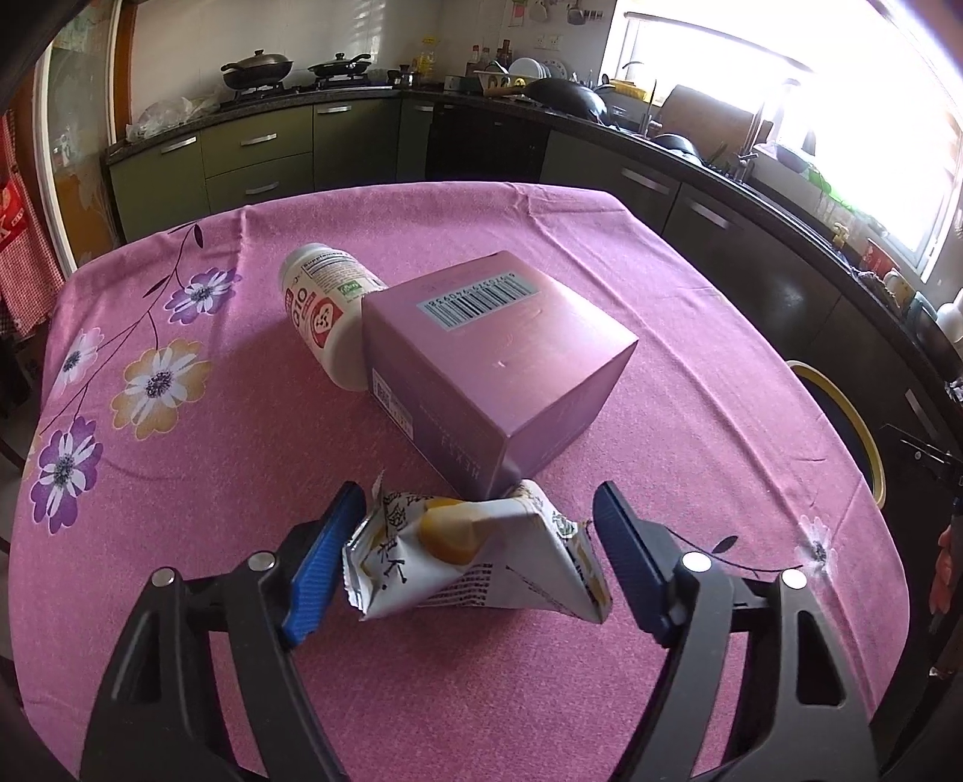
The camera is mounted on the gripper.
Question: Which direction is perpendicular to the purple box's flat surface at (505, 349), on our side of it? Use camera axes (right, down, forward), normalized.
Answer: (0.15, -0.65, -0.75)

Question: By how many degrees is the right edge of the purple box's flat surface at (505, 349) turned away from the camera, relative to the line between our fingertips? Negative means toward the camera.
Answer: 7

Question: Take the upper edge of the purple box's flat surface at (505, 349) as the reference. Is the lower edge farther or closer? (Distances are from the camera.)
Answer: Closer

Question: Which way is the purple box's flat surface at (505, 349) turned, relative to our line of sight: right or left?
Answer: Right

